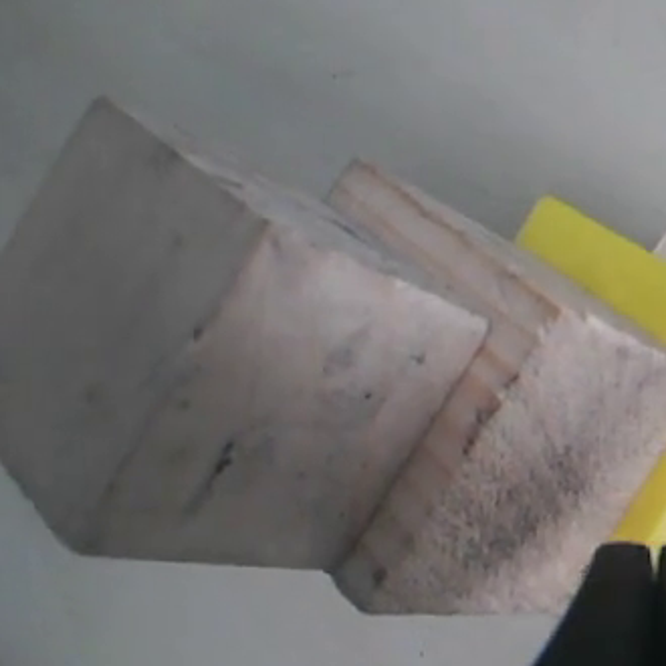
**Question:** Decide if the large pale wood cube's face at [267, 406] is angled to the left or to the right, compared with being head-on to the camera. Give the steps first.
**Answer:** Normal (right, down, forward): [0.50, 0.49, -0.71]
Result: Right

